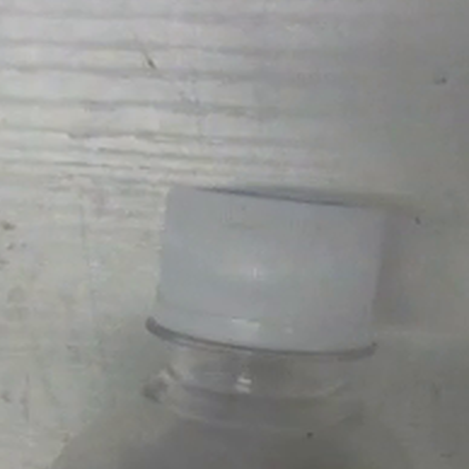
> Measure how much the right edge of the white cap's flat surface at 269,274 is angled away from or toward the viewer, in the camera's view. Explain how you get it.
Normal (right, down, forward): x=-0.13, y=0.09, z=-0.99
Result: 5° toward the viewer
